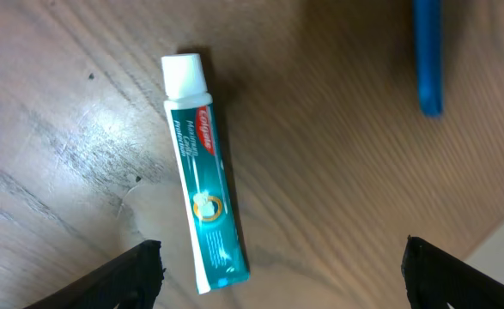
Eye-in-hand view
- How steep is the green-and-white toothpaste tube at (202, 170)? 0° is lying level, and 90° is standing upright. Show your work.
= Ends: upper (178, 55); lower (226, 286)
Axis, lower to upper (right, down, forward): (-0.11, -0.91, -0.40)
Up: (0.13, 0.32, -0.94)
Result: 4°.
